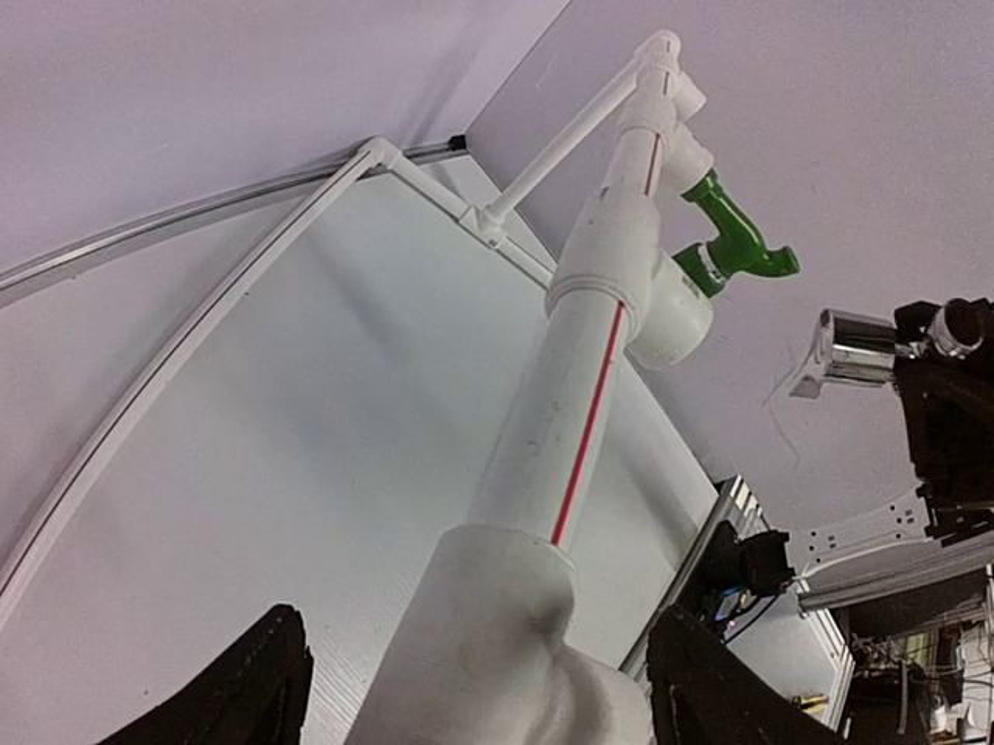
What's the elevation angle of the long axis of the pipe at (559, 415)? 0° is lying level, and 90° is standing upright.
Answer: 2°
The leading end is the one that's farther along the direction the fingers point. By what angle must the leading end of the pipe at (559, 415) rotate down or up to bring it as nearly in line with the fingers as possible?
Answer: turn it 24° down
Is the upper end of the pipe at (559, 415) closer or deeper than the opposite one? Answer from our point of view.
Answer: deeper
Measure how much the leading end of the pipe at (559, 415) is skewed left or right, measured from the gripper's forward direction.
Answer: 22° right
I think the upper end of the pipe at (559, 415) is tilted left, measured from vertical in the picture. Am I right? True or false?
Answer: false
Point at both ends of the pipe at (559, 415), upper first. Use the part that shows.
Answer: (599, 291) and (516, 538)
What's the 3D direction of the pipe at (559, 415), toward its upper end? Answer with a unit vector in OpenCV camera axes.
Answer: x=0.33, y=-0.72, z=0.61
